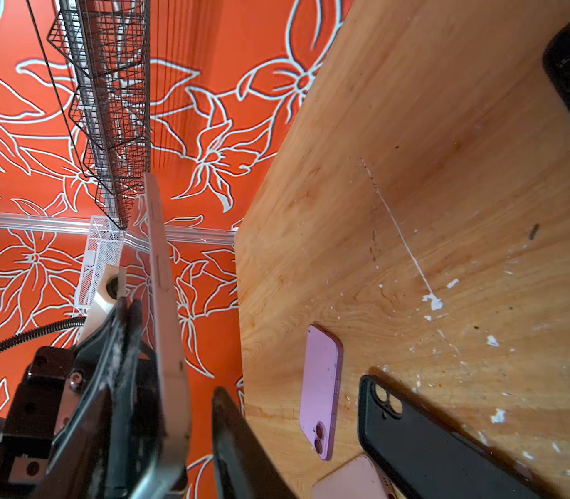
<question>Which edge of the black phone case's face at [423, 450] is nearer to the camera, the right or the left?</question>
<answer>Right.</answer>
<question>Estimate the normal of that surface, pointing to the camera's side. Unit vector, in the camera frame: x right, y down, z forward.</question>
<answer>x=-0.92, y=-0.02, z=-0.40</answer>
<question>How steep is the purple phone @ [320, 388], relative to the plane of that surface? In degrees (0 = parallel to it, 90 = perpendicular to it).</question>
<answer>3 deg.</answer>
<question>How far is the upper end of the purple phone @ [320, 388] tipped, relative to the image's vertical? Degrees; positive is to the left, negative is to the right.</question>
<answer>-3</answer>
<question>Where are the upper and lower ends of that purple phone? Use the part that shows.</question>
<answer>[323, 326] and [317, 458]</answer>
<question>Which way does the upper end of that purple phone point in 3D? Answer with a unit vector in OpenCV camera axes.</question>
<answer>x=0.06, y=-1.00, z=0.05</answer>
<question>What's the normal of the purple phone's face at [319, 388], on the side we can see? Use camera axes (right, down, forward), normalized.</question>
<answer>x=-0.91, y=-0.07, z=-0.41</answer>
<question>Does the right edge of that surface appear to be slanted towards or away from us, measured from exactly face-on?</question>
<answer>Towards.</answer>
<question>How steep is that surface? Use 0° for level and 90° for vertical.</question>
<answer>1 deg.</answer>
